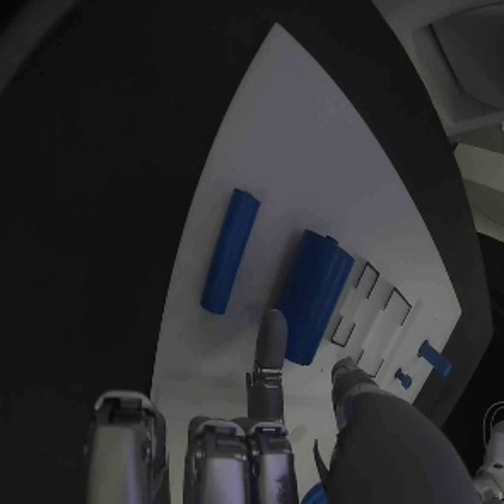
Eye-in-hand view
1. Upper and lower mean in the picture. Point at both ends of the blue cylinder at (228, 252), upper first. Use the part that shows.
(247, 193) and (211, 312)
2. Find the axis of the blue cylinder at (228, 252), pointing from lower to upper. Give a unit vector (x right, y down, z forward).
(0.37, -0.93, -0.05)
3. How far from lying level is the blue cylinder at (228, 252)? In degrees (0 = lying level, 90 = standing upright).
2°
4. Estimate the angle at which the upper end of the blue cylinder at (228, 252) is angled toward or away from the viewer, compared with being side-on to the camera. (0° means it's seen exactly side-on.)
toward the viewer by 5°
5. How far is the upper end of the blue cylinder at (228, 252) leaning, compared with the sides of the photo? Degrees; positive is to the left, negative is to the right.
-17
